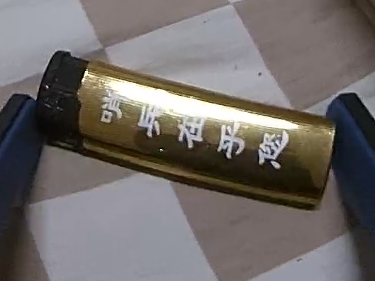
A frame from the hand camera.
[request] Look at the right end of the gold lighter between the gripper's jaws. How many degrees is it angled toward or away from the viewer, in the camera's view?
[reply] 6 deg toward the viewer
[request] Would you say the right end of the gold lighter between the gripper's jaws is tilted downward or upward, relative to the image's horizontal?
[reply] Downward
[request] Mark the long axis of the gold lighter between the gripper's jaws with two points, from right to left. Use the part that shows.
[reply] <330, 168> and <38, 92>
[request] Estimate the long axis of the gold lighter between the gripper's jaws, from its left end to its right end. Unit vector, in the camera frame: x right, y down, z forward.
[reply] x=0.96, y=0.26, z=-0.08
